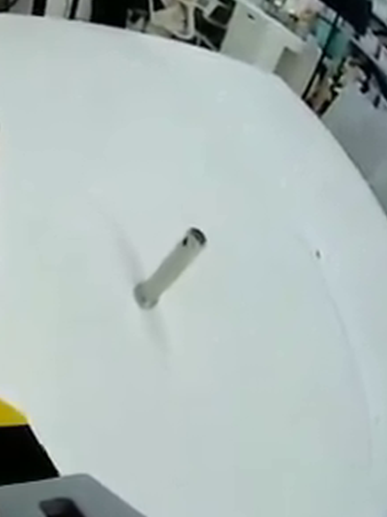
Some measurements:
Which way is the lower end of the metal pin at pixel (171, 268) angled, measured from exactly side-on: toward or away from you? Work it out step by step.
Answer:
Ends: lower (138, 303); upper (201, 231)
Axis, upper to lower (right, down, forward): (-0.55, 0.55, 0.63)
Result: away from me
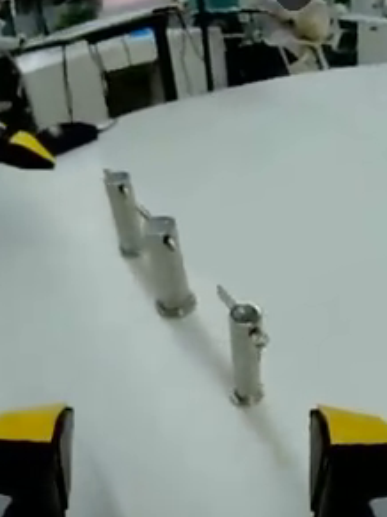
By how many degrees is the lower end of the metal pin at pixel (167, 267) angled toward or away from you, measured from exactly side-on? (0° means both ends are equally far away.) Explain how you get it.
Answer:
Ends: lower (177, 317); upper (157, 216)
Axis, upper to lower (right, down, forward): (0.11, 0.77, 0.63)
Result: away from me by 41°
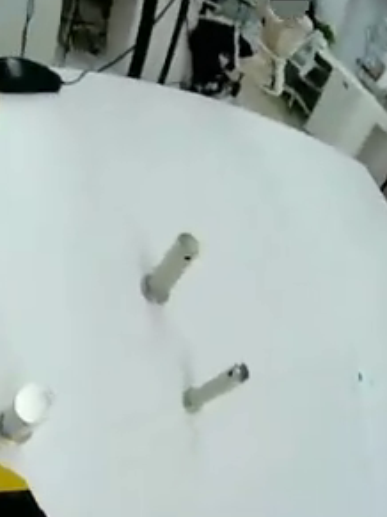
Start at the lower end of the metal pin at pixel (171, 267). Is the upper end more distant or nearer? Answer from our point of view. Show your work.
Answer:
Ends: upper (193, 236); lower (148, 298)
Axis, lower to upper (right, down, forward): (0.49, -0.59, -0.64)
Result: nearer
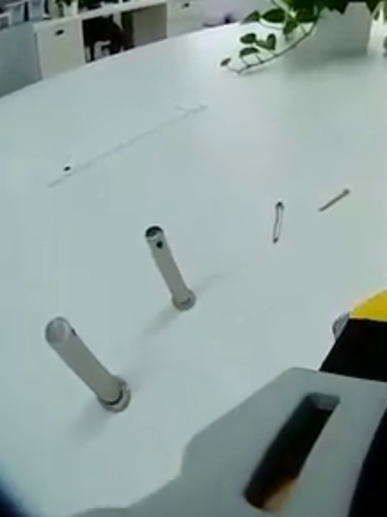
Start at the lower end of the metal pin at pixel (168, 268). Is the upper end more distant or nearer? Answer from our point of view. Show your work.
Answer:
Ends: upper (151, 226); lower (187, 308)
Axis, lower to upper (right, down, forward): (-0.26, -0.72, -0.65)
Result: nearer
